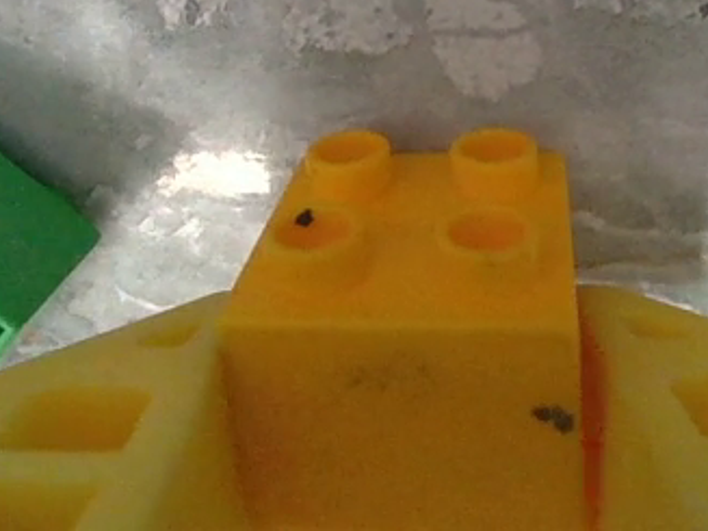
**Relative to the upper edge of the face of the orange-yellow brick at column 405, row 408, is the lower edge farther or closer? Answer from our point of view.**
farther

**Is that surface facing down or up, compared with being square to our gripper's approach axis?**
up

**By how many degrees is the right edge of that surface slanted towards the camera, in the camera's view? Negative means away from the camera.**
8

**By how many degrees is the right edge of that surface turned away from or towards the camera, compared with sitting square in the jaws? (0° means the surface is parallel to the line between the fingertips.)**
6 deg towards the camera

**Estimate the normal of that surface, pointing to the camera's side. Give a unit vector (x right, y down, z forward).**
x=-0.16, y=0.55, z=-0.82

